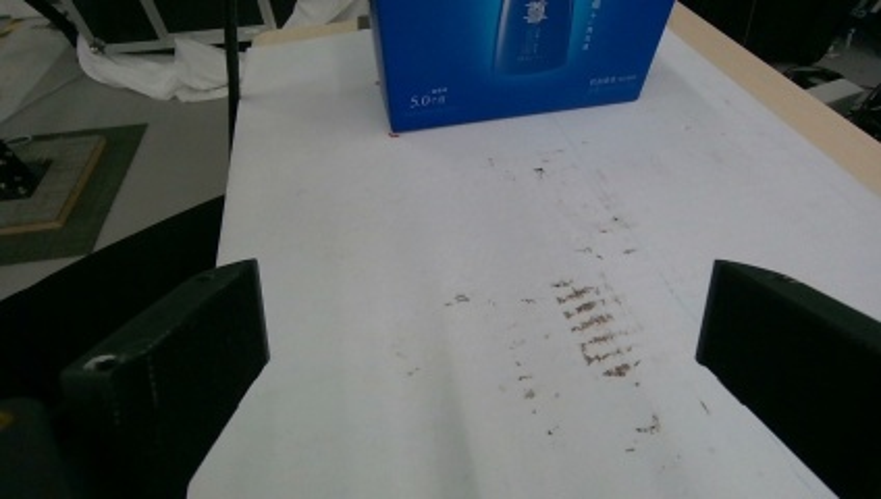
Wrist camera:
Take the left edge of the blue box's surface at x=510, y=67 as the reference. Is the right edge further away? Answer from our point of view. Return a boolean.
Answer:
True
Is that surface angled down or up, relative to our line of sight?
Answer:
Down.
